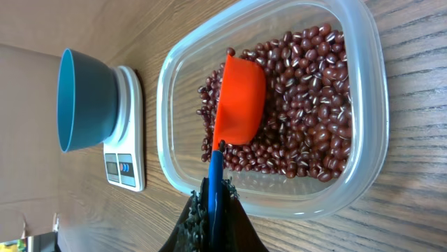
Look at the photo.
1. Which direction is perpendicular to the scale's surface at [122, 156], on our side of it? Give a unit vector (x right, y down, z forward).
[-0.70, 0.08, -0.71]
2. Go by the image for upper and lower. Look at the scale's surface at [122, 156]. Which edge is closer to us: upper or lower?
upper
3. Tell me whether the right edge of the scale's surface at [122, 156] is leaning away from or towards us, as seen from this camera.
towards
